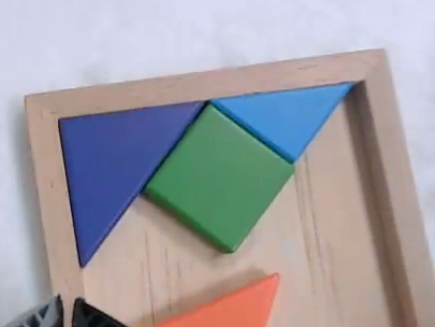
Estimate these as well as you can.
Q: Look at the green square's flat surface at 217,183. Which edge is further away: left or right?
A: right
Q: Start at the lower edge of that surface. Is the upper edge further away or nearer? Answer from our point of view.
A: further away
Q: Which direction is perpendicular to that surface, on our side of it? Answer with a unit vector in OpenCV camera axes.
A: x=0.29, y=-0.21, z=-0.93
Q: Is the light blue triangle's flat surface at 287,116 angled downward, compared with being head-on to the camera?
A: no
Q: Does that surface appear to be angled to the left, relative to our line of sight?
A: no
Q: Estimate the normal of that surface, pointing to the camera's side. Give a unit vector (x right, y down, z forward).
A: x=0.30, y=-0.24, z=-0.92
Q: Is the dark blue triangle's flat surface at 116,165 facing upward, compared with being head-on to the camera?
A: yes
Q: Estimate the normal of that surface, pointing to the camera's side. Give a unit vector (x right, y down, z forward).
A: x=0.27, y=-0.21, z=-0.94
